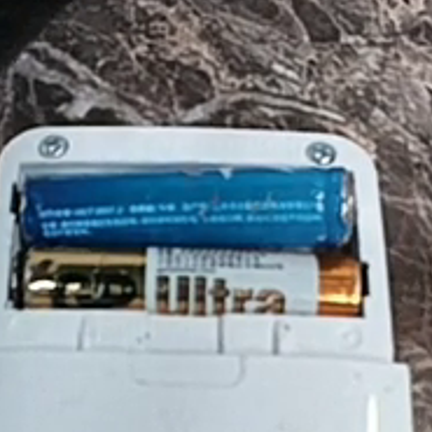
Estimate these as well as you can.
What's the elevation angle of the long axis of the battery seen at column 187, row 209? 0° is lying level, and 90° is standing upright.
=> 7 degrees
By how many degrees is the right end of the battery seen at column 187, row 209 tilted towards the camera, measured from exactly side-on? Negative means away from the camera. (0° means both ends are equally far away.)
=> 5
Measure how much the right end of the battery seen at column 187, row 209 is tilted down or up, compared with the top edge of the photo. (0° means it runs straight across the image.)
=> 3 degrees up
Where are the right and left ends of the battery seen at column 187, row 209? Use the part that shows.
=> column 353, row 204 and column 21, row 222
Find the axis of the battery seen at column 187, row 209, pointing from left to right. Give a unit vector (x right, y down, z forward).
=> (1.00, -0.05, -0.04)
